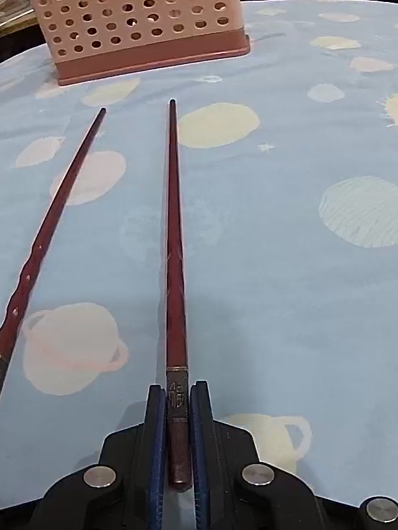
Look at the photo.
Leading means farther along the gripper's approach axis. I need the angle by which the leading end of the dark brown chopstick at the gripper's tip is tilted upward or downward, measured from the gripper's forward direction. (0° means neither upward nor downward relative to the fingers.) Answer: upward by 37°
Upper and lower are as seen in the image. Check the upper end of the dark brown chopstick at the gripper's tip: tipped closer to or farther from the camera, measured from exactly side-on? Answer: farther from the camera
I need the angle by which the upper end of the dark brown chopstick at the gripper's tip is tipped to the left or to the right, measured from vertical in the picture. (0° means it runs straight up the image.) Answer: to the left by 1°
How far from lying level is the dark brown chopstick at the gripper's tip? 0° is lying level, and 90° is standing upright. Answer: 1°
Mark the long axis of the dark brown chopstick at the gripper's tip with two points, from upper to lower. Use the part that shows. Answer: (172,99) and (179,491)
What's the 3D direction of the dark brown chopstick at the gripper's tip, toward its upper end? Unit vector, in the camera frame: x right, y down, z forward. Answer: x=-0.05, y=-0.74, z=0.68
